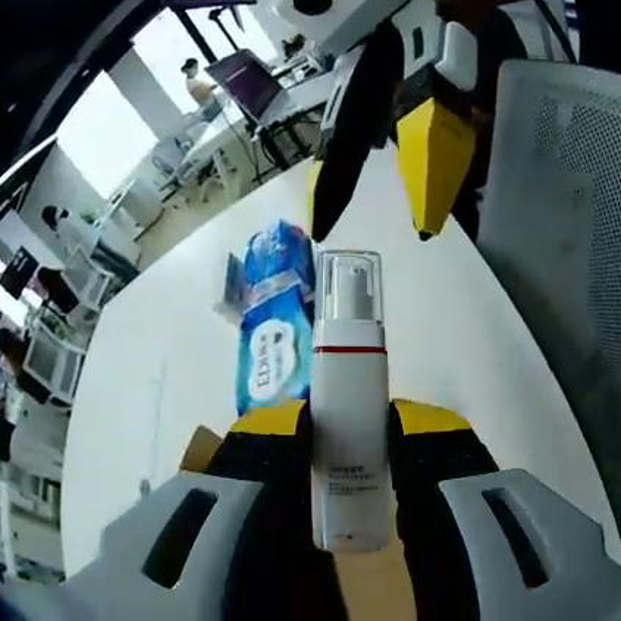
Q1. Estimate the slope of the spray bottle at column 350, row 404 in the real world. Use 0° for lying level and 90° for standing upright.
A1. 11°

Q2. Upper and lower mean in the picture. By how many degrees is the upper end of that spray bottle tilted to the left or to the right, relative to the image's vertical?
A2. 0°

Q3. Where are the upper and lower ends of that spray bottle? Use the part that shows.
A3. column 350, row 251 and column 351, row 552

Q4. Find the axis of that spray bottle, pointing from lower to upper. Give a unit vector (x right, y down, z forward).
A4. (0.05, -0.93, 0.36)

